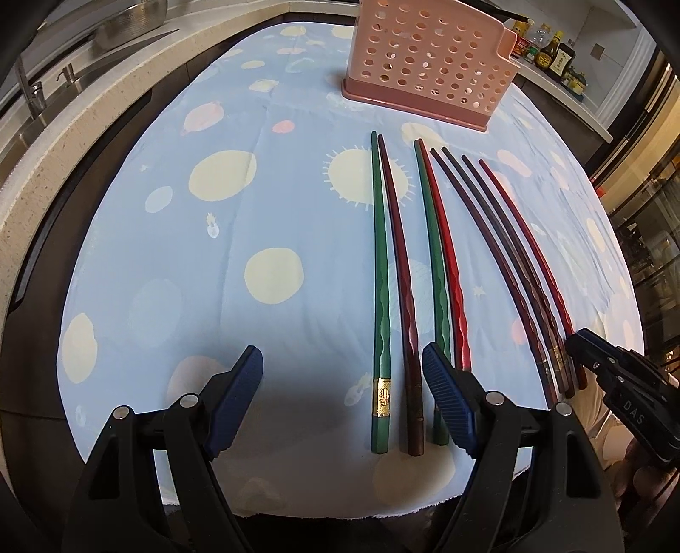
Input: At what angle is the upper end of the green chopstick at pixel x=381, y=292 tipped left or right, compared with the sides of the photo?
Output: 1° left
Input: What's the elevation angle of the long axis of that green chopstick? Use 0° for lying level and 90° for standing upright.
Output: 0°
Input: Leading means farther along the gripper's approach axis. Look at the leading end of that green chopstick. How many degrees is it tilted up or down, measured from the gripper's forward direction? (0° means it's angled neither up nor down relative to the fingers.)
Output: 50° up
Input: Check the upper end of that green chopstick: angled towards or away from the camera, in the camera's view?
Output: Away
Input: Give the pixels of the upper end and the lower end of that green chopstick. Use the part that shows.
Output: x=373, y=131 and x=379, y=453
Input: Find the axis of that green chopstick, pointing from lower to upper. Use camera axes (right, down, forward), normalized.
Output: (0.04, -0.91, 0.41)
